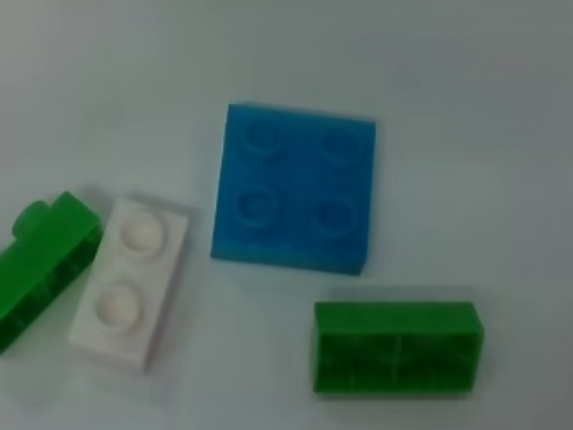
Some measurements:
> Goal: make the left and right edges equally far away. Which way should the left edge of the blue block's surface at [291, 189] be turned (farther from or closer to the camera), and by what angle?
Turn it farther from the camera by 5 deg.
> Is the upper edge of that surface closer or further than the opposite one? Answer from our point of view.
Further.
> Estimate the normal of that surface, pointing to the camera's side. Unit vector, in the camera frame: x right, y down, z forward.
[0.08, -0.35, -0.93]
